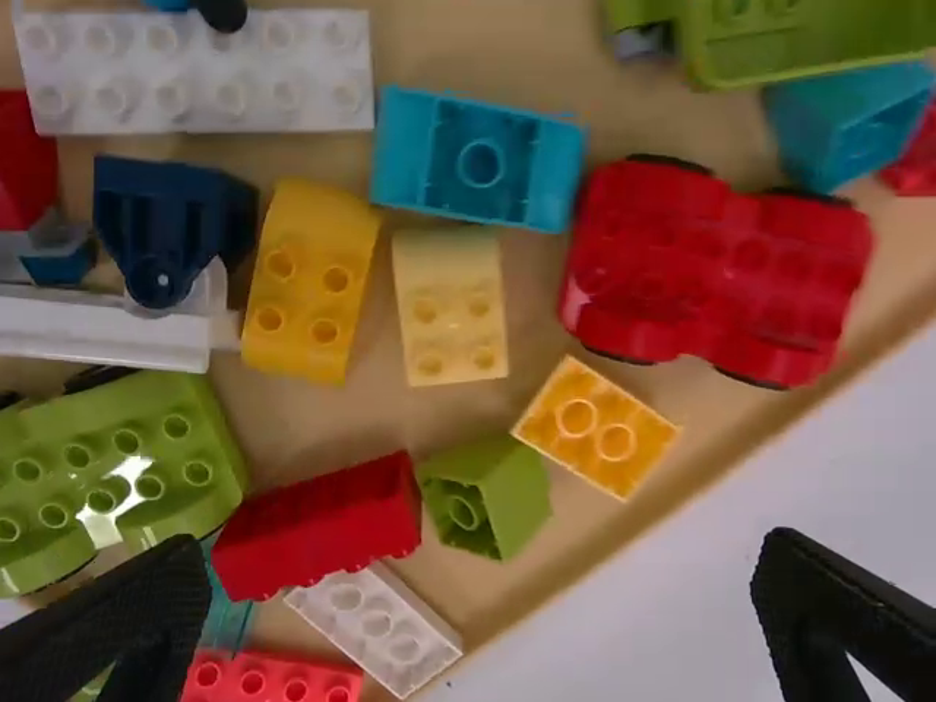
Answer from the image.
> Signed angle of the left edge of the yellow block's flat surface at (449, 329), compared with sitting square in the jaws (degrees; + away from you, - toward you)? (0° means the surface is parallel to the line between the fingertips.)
-5
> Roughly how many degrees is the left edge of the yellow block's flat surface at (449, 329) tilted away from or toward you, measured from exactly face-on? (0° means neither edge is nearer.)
toward me by 2°
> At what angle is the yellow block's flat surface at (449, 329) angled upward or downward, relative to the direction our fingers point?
upward by 16°
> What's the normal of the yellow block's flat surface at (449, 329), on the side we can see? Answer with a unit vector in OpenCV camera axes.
x=0.06, y=0.17, z=-0.98
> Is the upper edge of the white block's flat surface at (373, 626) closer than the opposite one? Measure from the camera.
yes
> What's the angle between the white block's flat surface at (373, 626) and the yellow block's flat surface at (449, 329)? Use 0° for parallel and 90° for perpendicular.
6°
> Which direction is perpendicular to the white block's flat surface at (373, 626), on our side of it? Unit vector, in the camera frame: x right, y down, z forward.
x=0.05, y=0.27, z=-0.96
